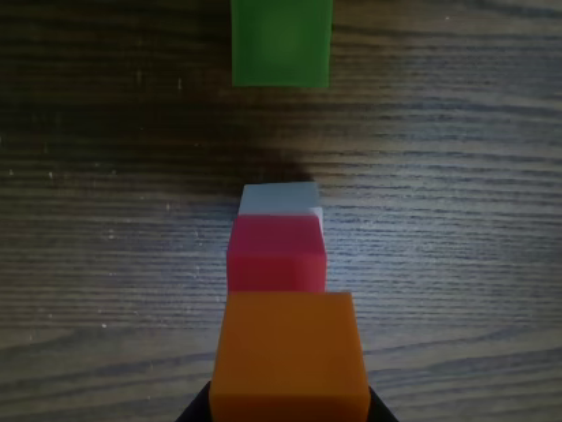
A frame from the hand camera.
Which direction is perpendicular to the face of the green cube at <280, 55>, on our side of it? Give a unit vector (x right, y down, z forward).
[0.02, 0.34, -0.94]
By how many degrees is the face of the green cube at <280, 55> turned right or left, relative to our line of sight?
Right by 1 deg.
